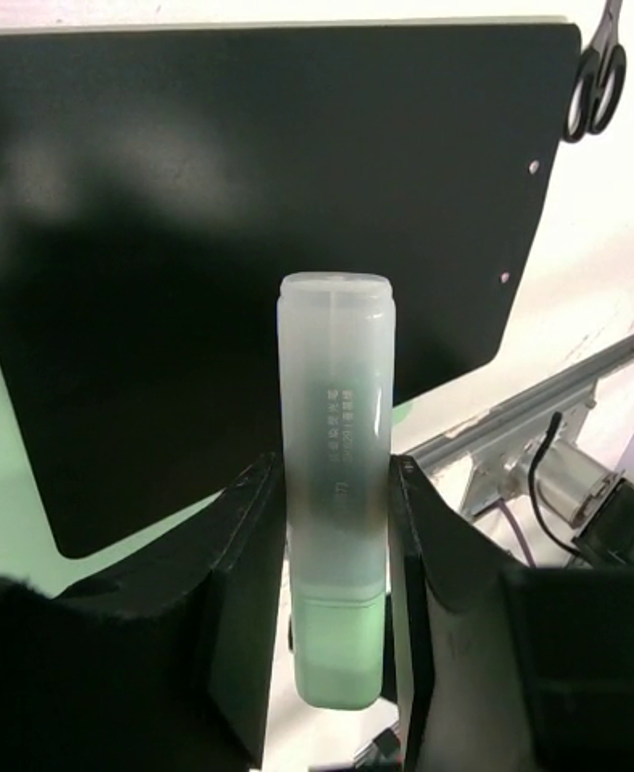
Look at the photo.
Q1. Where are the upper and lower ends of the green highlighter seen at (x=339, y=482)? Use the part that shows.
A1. (x=342, y=272) and (x=336, y=710)

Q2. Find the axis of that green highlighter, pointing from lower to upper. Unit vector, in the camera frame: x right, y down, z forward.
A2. [0.00, -0.92, -0.40]

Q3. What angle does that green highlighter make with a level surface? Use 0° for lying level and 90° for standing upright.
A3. 14 deg

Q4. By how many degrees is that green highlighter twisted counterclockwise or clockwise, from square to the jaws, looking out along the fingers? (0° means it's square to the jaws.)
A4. 2 deg clockwise

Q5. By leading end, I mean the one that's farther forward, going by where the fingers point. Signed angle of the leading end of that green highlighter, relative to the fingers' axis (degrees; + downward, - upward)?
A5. -63

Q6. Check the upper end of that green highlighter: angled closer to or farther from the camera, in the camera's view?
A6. closer to the camera

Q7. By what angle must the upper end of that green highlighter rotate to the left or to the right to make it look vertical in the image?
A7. turn it 1 deg to the left

